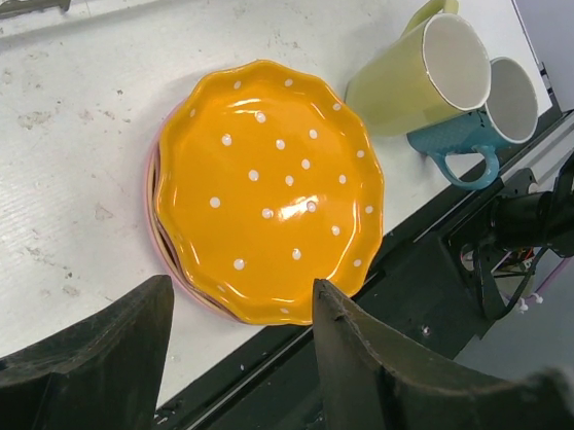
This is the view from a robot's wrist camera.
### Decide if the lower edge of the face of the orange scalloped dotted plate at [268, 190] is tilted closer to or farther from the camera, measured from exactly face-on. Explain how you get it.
Normal (right, down, forward): x=0.54, y=-0.11, z=-0.84
Result: Closer to the camera

